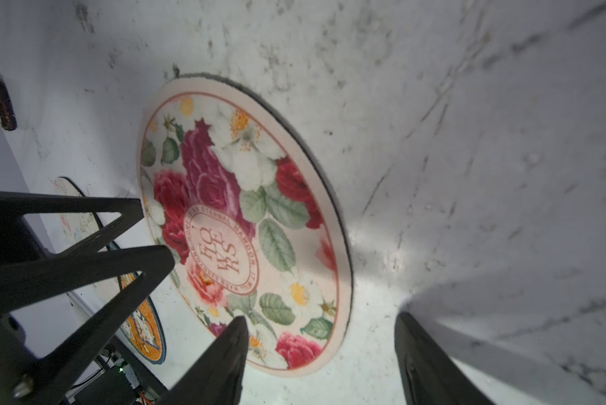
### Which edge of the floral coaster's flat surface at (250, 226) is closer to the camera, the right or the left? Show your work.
Normal (right, down, forward): [-0.54, 0.31, -0.79]
Result: Right

